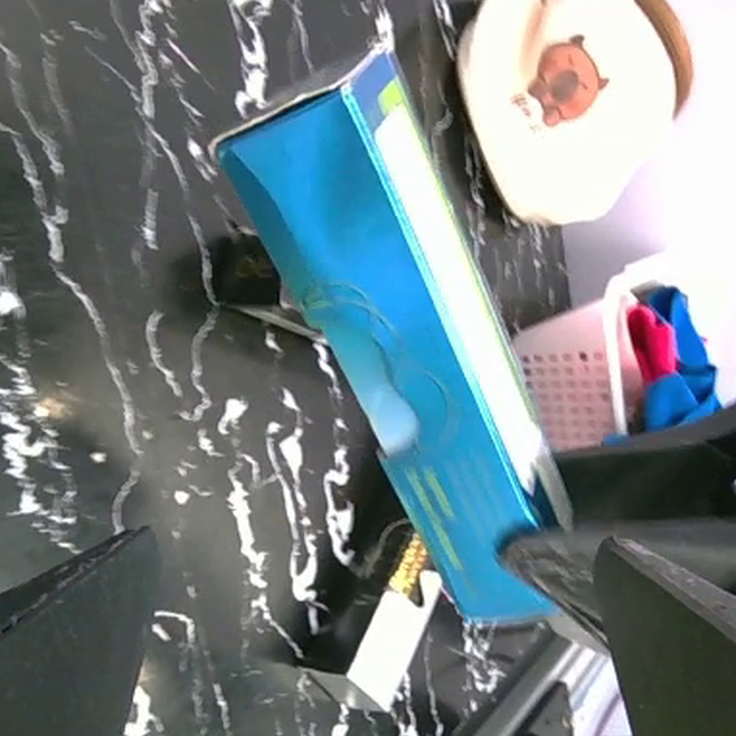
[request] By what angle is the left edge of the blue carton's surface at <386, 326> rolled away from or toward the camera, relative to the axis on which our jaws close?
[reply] 16° away from the camera.
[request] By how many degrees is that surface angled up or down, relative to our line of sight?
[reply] 32° down.
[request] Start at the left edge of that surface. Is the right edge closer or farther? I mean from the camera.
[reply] Closer.
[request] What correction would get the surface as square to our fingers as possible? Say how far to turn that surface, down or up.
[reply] Turn it 8° down.
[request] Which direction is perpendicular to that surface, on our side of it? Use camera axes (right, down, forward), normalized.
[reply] (-0.30, 0.55, -0.78)
